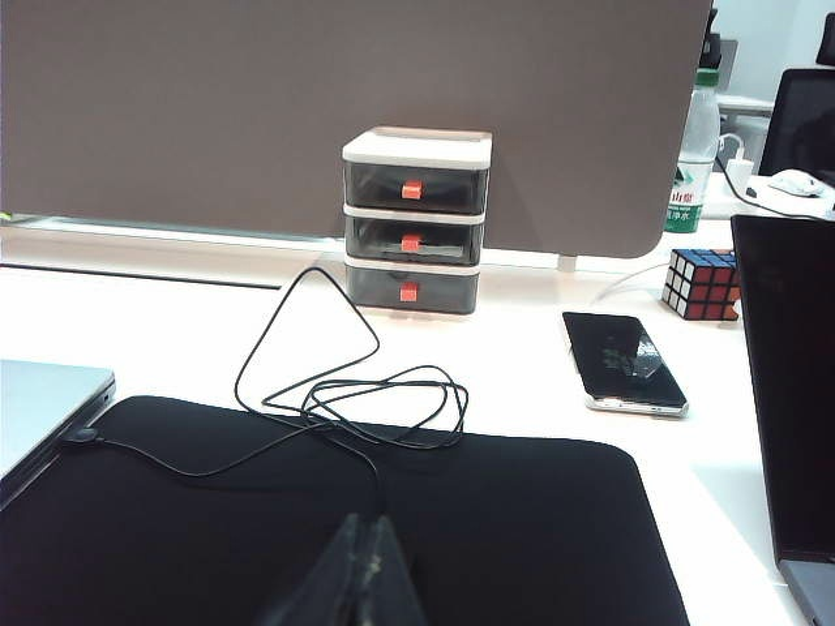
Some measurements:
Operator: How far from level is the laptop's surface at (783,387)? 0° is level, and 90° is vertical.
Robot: 56 deg
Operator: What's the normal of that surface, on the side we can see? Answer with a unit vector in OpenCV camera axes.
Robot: x=-0.21, y=-0.18, z=-0.96
